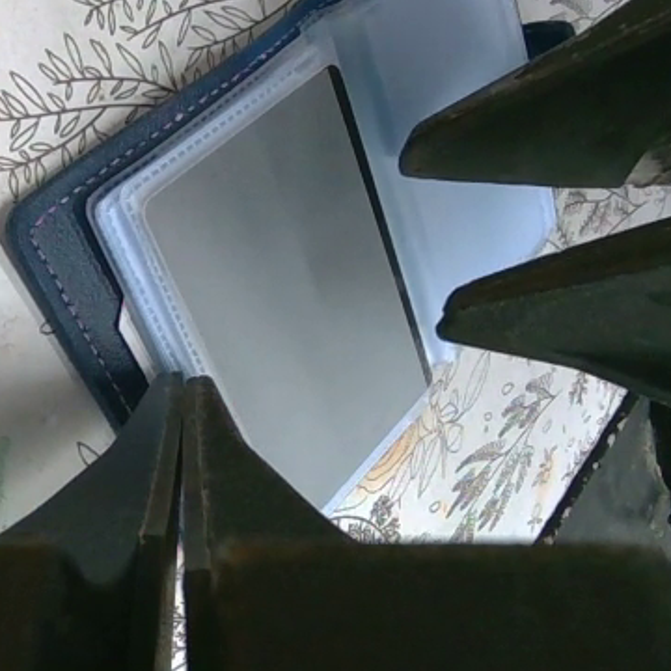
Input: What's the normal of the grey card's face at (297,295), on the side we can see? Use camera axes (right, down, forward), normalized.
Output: [0.78, 0.15, -0.60]
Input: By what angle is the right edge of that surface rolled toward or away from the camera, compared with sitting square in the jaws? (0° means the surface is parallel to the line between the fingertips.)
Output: 42° away from the camera.
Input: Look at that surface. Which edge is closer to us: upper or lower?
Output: The upper edge.
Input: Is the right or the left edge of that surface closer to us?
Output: The left edge.
